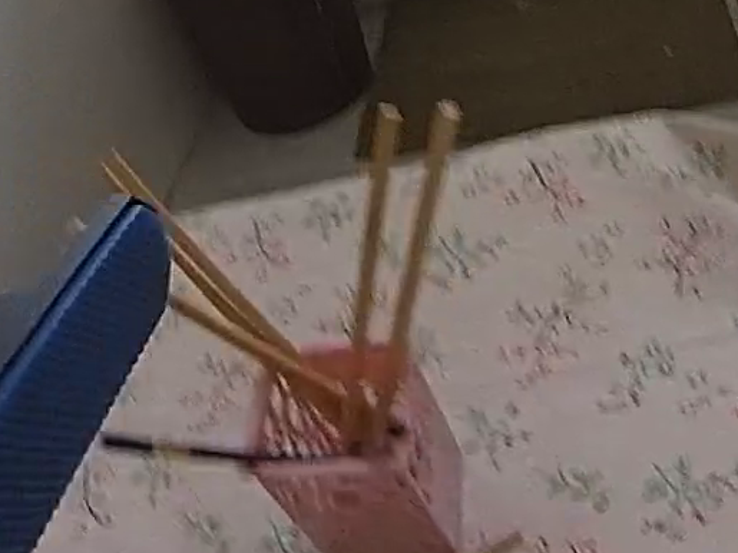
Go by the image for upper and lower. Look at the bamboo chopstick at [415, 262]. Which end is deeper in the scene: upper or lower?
lower
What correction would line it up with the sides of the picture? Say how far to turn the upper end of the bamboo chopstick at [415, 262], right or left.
turn it 12 deg left
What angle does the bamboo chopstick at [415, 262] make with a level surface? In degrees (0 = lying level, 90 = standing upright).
52 deg
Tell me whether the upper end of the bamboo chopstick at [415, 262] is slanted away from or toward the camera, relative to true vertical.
away
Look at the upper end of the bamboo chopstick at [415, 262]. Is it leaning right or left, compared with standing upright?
right
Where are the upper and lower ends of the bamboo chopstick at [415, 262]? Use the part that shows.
[449, 100] and [383, 423]
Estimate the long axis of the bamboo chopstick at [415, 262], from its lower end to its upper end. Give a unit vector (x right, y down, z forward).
x=0.18, y=-0.92, z=-0.35
